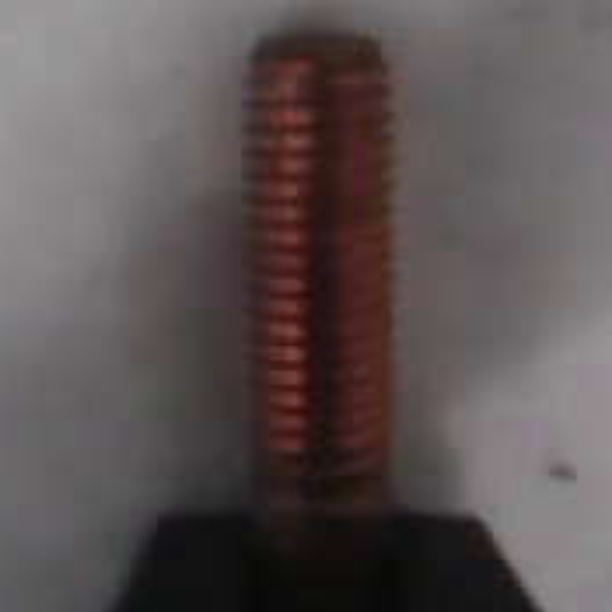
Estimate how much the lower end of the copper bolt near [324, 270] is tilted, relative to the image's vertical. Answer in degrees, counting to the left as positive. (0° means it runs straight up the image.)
0
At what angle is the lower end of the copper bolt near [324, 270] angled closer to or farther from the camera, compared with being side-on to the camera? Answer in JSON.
{"direction": "farther", "degrees": 11}
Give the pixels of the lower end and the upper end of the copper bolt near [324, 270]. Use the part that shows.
[324, 512] and [323, 33]
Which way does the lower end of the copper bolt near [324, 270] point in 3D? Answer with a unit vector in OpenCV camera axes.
[0.00, 0.98, 0.21]
